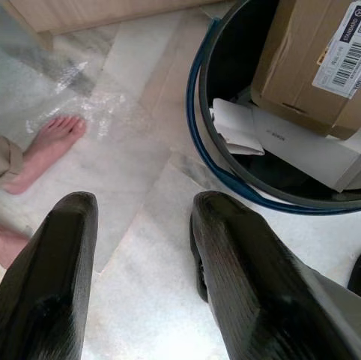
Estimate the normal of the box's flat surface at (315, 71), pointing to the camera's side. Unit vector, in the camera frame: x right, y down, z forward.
[-0.57, 0.59, -0.58]
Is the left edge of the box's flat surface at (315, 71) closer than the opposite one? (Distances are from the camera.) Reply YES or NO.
NO
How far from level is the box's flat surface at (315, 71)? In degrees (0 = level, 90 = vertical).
56 degrees
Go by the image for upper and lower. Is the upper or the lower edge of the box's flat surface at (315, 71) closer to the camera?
the upper edge
